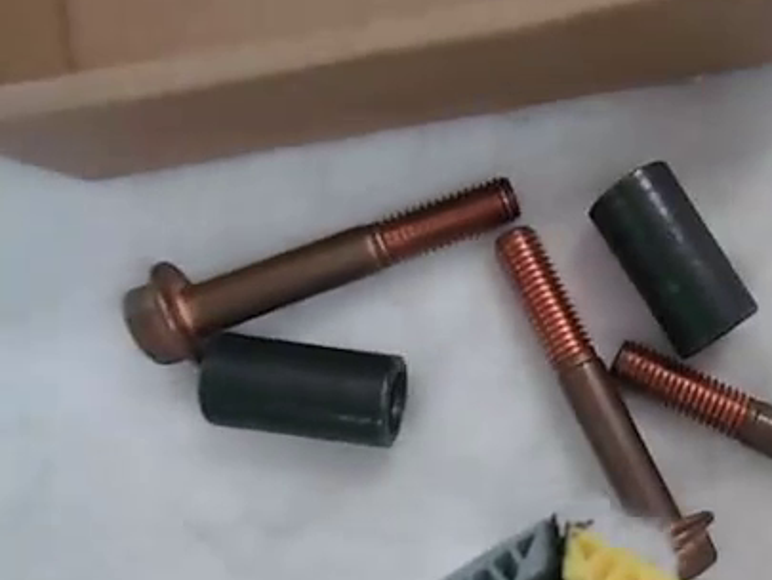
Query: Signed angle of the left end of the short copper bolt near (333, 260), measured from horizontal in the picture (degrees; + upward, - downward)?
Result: -19
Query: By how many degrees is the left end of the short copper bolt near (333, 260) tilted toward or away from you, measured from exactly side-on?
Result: away by 5 degrees
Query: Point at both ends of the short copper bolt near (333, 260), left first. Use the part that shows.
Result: (130, 330) and (515, 198)
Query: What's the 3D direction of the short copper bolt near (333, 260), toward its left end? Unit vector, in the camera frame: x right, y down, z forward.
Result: (-0.94, 0.35, 0.04)
